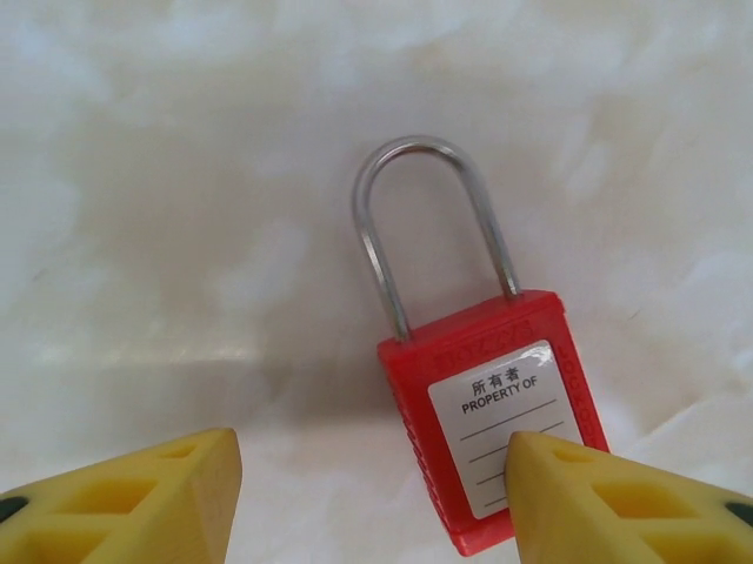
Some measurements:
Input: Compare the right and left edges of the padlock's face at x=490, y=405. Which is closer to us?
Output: Left
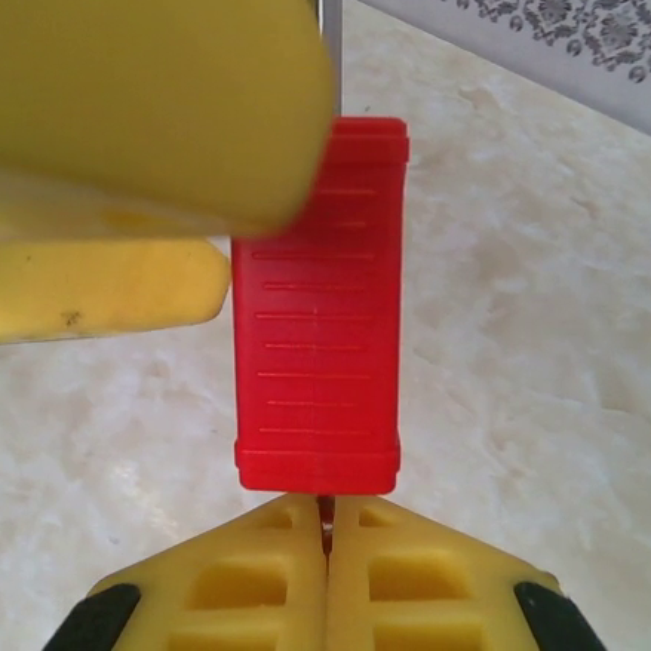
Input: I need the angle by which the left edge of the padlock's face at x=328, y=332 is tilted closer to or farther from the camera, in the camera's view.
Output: Farther by 1 deg
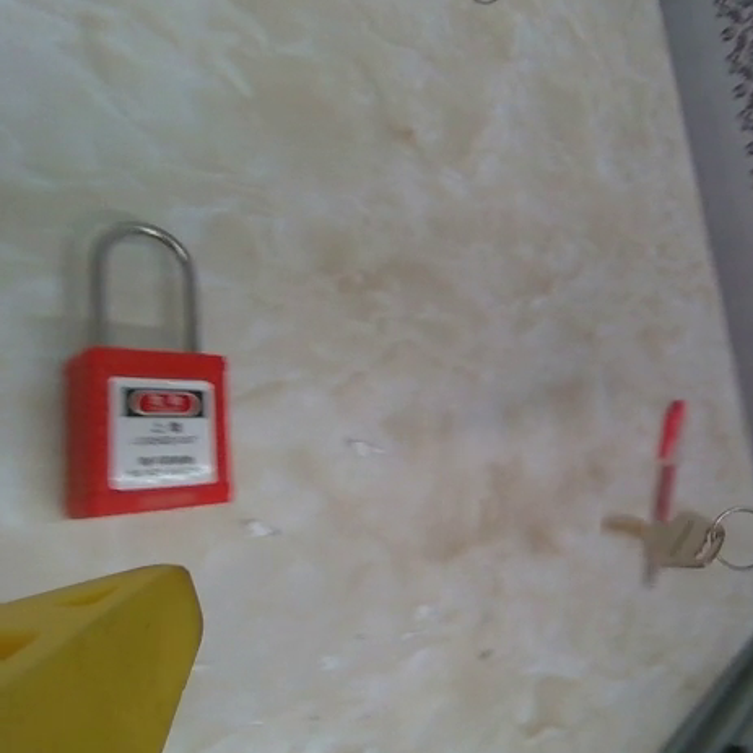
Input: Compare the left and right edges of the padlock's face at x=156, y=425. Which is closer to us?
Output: Left
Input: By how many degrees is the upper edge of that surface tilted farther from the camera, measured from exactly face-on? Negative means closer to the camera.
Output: 7
